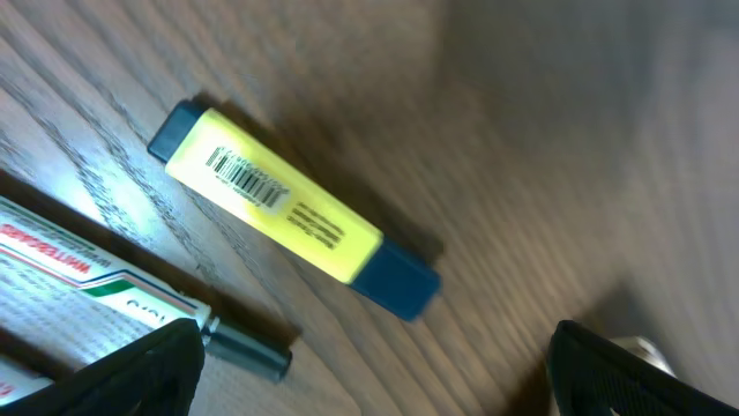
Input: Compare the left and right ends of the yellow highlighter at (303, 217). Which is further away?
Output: right
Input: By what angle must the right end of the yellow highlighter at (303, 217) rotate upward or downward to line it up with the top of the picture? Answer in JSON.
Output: {"turn": "up", "degrees": 34}
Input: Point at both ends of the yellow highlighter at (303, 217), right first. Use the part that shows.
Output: (429, 303) and (163, 122)
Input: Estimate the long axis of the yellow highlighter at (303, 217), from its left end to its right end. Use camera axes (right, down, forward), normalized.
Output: x=0.77, y=0.56, z=0.31
